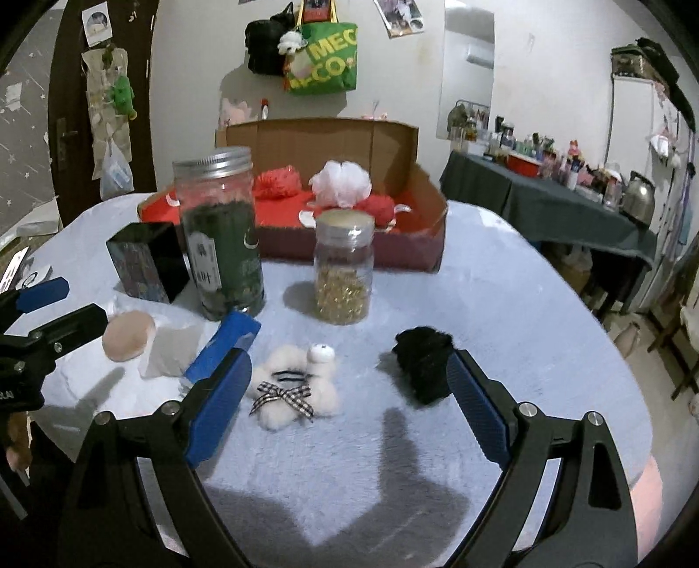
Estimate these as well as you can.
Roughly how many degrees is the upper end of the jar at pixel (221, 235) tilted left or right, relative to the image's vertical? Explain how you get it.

Ends: upper (212, 150); lower (238, 320)
Result: 8 deg left

